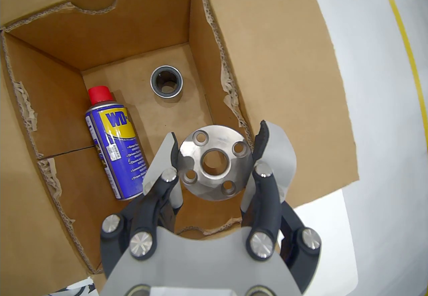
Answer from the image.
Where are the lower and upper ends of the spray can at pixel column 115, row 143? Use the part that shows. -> column 134, row 197 and column 97, row 86
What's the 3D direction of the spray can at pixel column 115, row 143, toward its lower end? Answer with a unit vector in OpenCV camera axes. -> x=0.27, y=0.95, z=0.17
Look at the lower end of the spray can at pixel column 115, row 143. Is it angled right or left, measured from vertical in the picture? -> Right.
